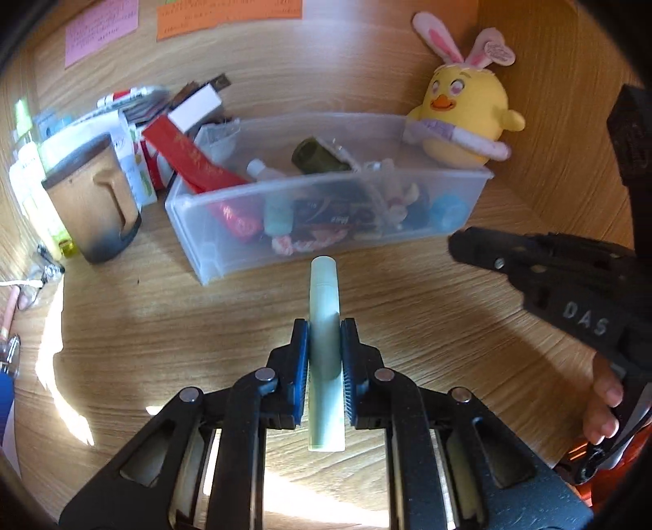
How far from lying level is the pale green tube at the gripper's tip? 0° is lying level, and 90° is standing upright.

1°

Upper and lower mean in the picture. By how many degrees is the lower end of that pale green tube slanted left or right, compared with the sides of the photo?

Right by 1°

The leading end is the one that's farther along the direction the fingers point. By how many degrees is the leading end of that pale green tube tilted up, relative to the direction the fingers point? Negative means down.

32

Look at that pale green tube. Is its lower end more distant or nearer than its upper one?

Nearer

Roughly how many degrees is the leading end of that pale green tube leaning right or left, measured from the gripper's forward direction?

0°

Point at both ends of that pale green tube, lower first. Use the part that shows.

[326, 451] and [324, 256]

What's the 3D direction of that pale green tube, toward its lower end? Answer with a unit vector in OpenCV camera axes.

(0.01, 0.74, -0.67)

